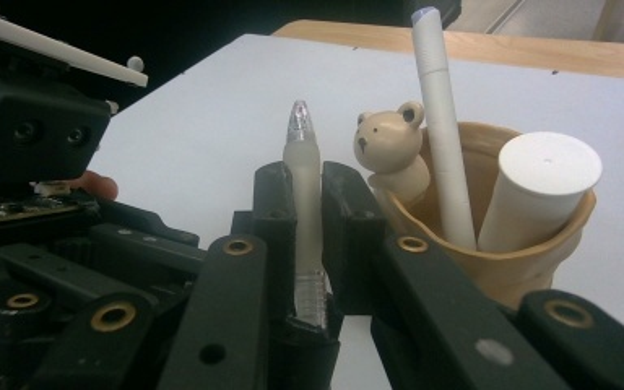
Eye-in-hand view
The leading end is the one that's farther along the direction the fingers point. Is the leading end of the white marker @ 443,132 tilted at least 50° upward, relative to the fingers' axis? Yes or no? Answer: Yes
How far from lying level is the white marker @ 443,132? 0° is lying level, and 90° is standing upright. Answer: 45°
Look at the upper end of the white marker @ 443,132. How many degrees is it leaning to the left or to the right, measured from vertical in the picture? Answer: Left by 9°
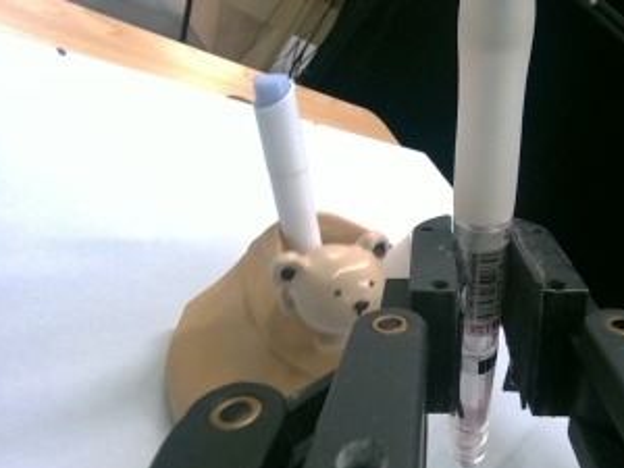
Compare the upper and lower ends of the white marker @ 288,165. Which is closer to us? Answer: Upper
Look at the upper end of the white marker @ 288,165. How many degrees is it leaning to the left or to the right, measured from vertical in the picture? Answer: Left by 10°
